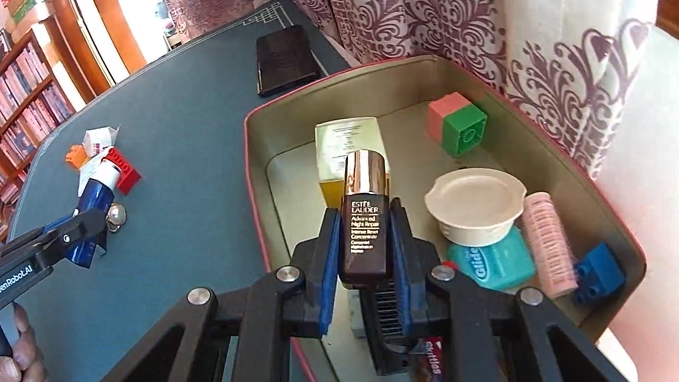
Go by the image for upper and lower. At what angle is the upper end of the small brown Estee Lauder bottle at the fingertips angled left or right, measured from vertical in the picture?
0°.

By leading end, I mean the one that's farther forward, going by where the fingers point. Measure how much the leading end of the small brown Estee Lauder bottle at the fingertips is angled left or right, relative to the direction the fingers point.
0°.

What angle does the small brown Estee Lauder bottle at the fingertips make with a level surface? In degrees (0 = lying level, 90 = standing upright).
2°.

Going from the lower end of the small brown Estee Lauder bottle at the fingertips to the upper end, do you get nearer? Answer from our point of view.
No.

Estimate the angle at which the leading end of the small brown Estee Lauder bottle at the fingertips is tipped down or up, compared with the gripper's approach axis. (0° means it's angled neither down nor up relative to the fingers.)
34° up.

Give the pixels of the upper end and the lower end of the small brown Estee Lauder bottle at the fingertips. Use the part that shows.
(365, 148) and (365, 290)

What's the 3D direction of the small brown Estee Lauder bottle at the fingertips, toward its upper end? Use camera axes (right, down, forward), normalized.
[0.05, -0.85, 0.52]

